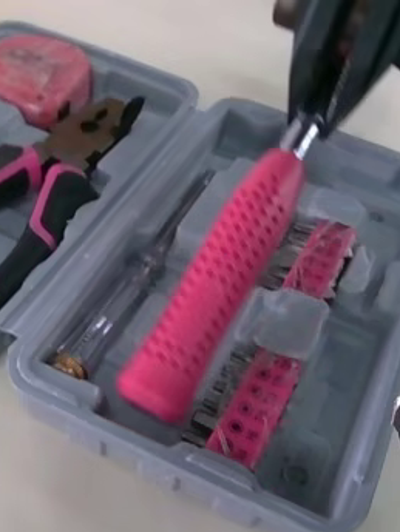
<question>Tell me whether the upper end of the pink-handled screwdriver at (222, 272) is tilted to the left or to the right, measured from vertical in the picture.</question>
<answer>right</answer>
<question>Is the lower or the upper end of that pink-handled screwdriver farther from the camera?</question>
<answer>upper</answer>
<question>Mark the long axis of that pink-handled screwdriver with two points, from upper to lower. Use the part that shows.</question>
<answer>(308, 120) and (144, 410)</answer>
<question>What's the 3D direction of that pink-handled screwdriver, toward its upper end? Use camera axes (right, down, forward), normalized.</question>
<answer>x=0.44, y=-0.75, z=0.49</answer>
